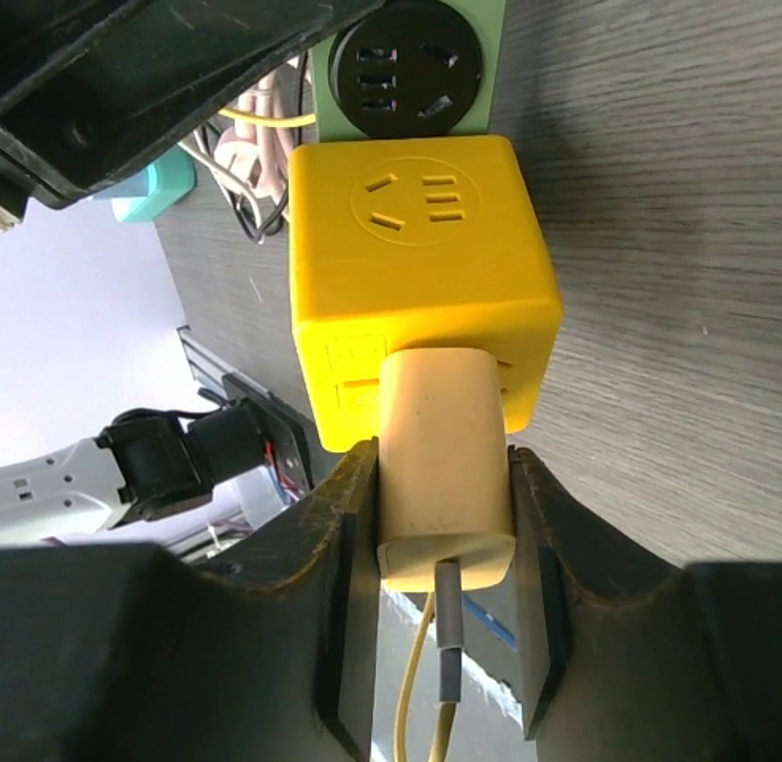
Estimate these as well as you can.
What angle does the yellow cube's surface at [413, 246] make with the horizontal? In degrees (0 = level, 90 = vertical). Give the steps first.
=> Normal (right, down, forward): x=-0.03, y=-0.48, z=-0.88
Up: x=-0.84, y=0.34, z=-0.41
Result: 77°
